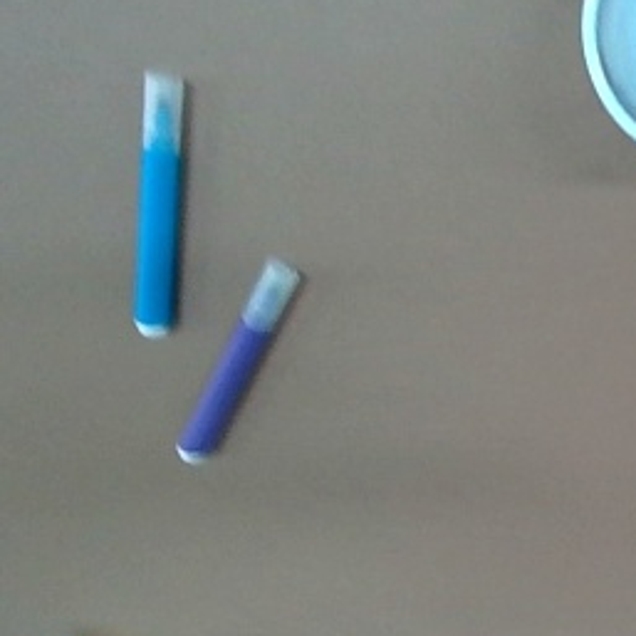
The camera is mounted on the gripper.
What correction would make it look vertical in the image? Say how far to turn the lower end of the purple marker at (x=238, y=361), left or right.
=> Turn it 26° right
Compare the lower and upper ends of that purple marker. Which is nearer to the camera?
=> Upper
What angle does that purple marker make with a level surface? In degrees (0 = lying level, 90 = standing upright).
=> 1°
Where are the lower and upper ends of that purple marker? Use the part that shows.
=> (x=190, y=462) and (x=286, y=263)
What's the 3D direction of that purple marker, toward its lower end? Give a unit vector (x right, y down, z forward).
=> [-0.39, 0.79, 0.47]
